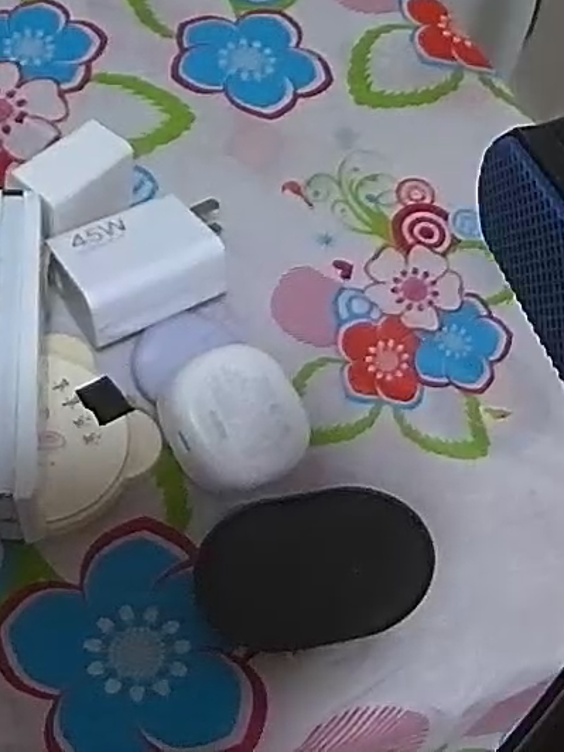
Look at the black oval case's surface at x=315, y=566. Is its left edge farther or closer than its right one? Closer.
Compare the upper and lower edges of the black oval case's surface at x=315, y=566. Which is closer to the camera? Lower.
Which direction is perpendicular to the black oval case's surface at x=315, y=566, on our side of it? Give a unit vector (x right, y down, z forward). x=0.12, y=-0.47, z=-0.87
